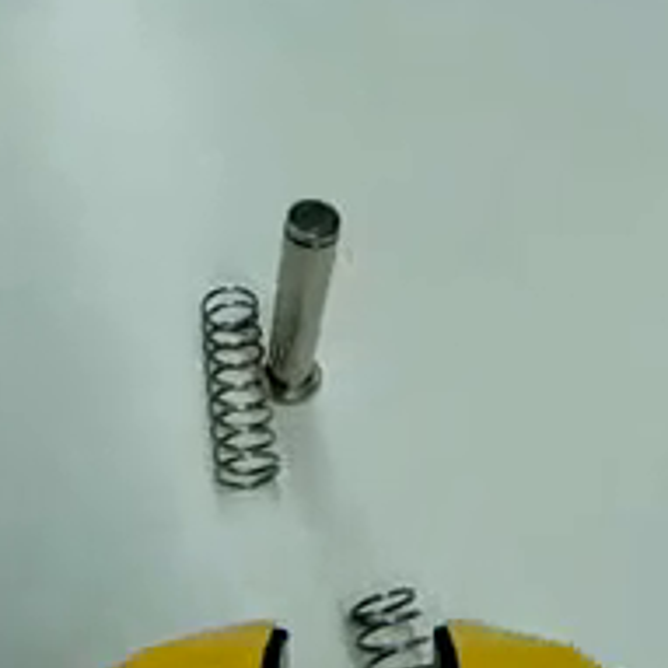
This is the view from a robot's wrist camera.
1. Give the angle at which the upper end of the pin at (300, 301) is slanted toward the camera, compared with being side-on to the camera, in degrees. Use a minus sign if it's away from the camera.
52
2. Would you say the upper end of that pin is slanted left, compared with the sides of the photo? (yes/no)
no
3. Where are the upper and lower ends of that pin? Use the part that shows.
(315, 199) and (286, 404)
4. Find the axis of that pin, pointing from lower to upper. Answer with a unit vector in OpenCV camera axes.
x=0.13, y=-0.60, z=-0.79
